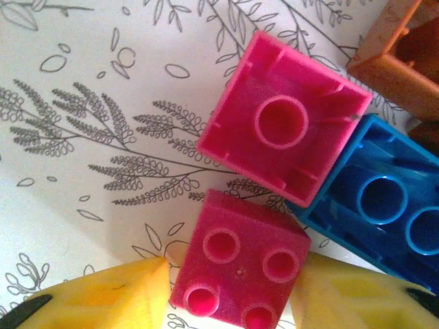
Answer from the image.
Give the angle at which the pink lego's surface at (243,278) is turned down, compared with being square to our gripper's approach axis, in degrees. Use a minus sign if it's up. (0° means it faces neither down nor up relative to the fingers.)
-18
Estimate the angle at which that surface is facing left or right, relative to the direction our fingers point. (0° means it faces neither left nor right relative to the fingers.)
left by 1°
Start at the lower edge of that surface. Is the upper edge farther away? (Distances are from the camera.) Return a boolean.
false
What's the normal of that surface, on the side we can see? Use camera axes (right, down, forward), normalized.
x=-0.04, y=0.13, z=-0.99
